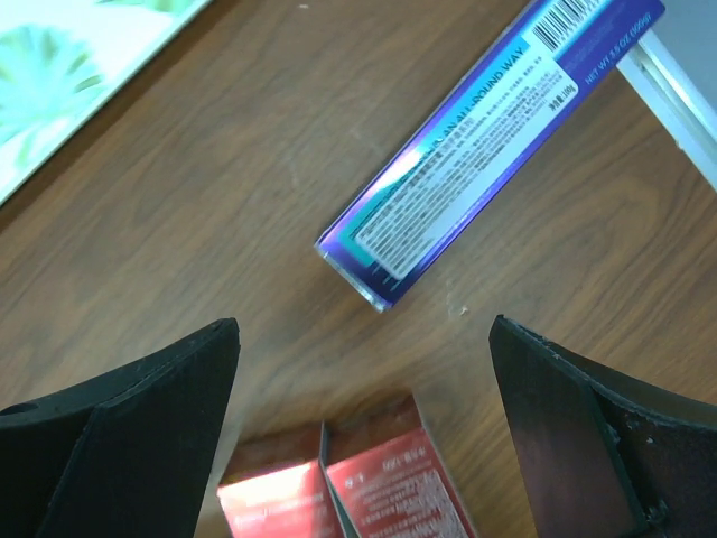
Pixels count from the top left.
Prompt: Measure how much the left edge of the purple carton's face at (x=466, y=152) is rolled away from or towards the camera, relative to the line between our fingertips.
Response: towards the camera by 2°

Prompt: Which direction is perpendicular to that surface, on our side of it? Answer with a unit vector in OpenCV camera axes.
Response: [0.01, 0.13, -0.99]

